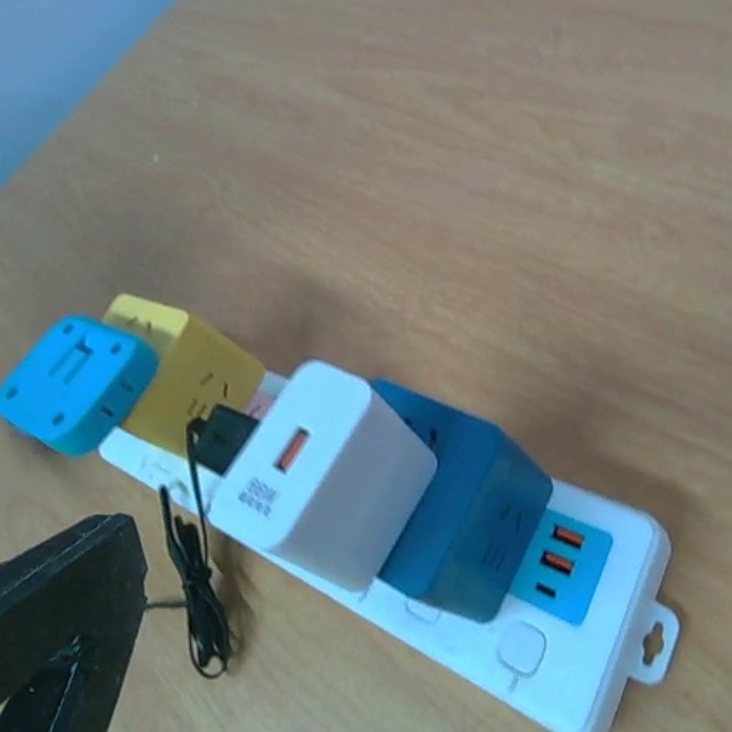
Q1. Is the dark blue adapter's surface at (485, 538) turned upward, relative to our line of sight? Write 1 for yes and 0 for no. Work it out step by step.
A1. Normal (right, down, forward): [0.73, 0.25, -0.64]
Result: 0

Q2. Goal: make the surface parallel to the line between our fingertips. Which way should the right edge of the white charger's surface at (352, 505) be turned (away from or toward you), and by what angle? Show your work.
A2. Normal (right, down, forward): [0.70, 0.29, -0.66]
Line between the fingertips: [0.99, 0.01, -0.13]
Result: Turn it toward me by 51 deg.

